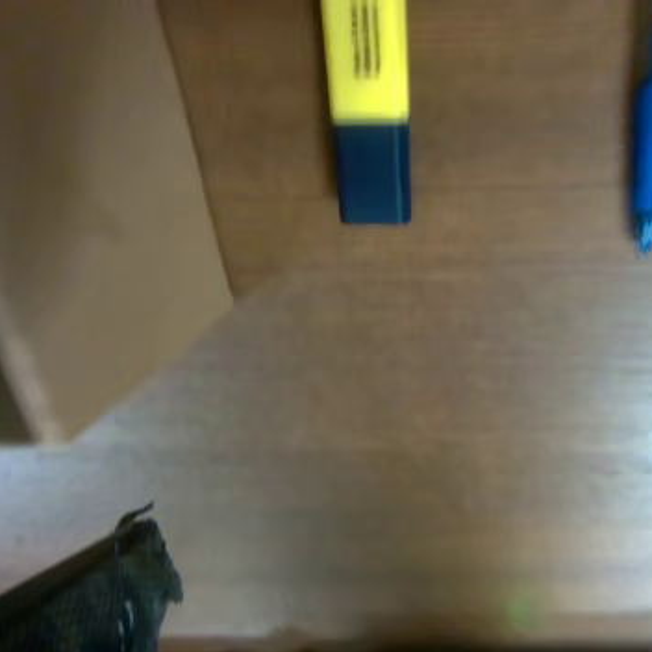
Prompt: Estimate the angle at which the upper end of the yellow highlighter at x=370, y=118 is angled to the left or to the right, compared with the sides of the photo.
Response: 3 degrees to the left

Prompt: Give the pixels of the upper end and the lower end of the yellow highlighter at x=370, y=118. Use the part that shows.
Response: x=365, y=0 and x=375, y=223

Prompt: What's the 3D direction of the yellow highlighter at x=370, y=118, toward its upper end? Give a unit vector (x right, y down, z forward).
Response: [-0.08, -0.92, -0.38]

